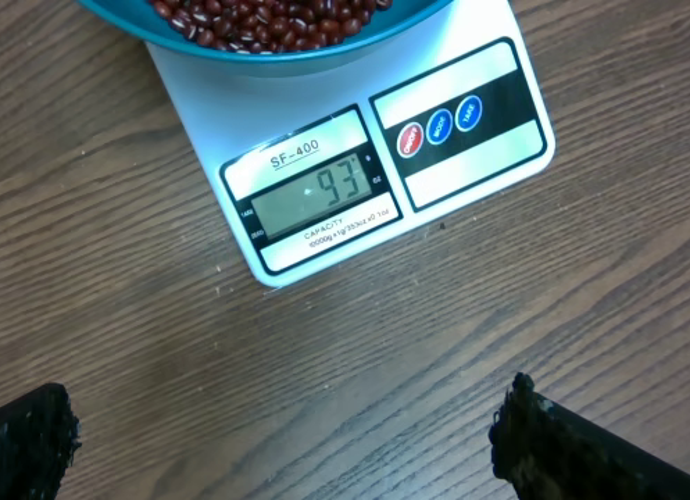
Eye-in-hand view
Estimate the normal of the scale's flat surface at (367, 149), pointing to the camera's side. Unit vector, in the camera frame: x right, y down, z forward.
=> [0.15, 0.15, -0.98]
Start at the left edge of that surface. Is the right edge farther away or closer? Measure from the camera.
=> farther away
